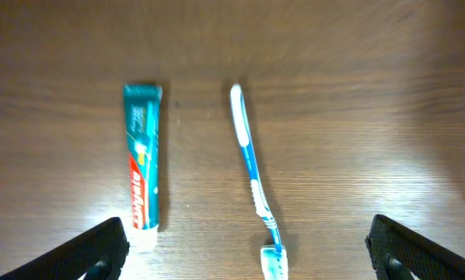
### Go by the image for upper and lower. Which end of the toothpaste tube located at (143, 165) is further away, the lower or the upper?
The lower end.

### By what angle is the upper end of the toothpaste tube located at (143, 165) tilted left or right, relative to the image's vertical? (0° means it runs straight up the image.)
3° left.

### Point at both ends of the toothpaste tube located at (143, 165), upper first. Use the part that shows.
(139, 84) and (148, 249)

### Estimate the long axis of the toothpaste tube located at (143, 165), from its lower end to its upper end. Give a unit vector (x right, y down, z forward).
(0.02, -0.98, -0.19)

